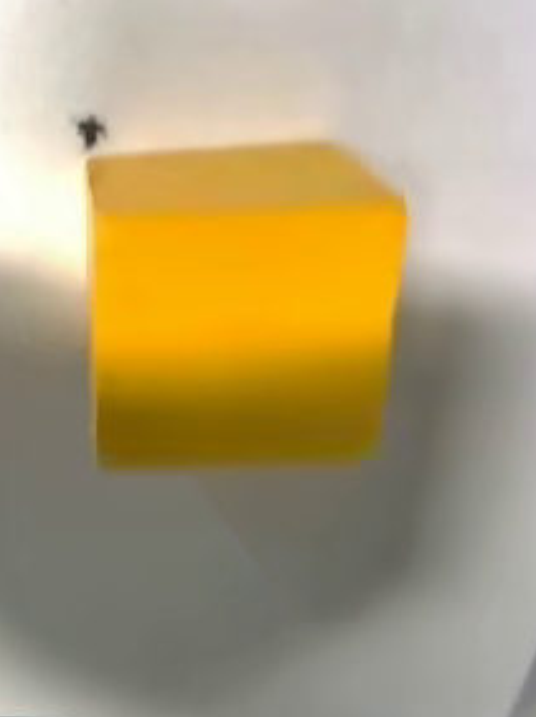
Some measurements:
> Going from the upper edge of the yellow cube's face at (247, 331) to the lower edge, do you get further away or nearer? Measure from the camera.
further away
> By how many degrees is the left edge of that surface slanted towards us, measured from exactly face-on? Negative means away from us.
11
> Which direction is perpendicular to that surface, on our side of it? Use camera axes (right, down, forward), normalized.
[0.20, 0.37, -0.91]
